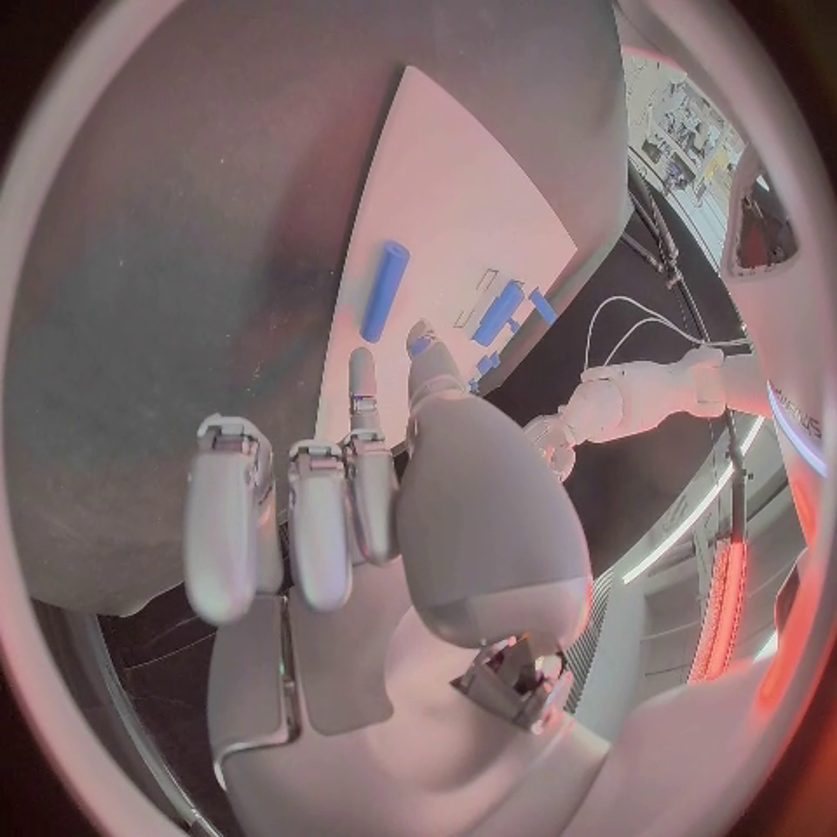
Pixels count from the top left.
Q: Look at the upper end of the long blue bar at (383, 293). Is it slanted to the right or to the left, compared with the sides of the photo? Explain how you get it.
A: Ends: upper (400, 244); lower (368, 341)
Result: Right
